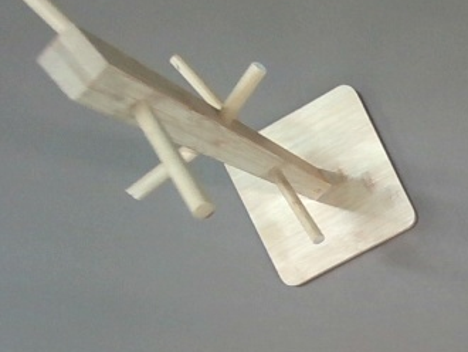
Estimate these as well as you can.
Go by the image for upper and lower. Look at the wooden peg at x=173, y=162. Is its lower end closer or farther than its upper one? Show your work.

Ends: lower x=206, y=216; upper x=136, y=103
Axis, upper to lower (right, down, forward): [0.38, 0.62, -0.69]
Result: Closer.

